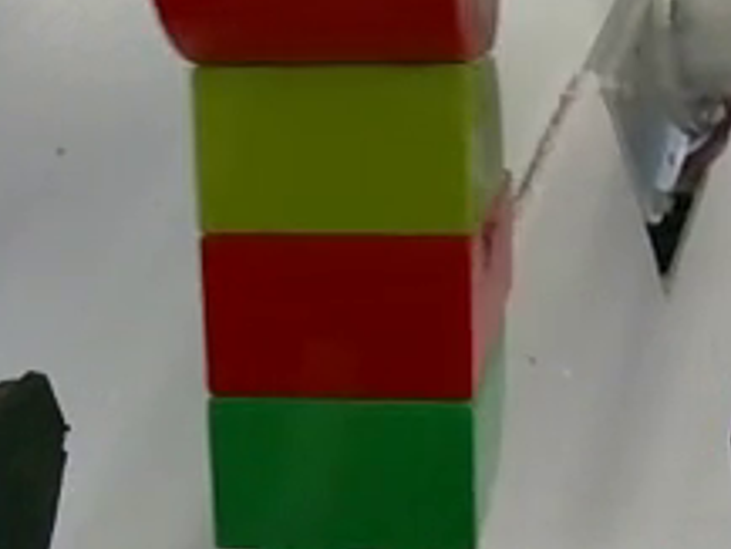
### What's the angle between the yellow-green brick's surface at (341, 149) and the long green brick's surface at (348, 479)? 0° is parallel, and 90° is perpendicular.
2 degrees

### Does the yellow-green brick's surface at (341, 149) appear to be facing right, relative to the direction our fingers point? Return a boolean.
false

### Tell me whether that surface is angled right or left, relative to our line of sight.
left

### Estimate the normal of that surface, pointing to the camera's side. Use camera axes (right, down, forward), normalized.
x=-0.18, y=0.22, z=-0.96

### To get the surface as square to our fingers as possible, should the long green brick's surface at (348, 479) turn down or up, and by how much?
turn it down by 37 degrees

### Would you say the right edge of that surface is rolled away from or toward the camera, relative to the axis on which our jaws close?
toward

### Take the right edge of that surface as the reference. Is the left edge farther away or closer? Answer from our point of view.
farther away

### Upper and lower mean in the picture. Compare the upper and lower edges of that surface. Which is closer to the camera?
upper

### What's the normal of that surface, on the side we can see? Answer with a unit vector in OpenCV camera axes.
x=-0.20, y=0.24, z=-0.95

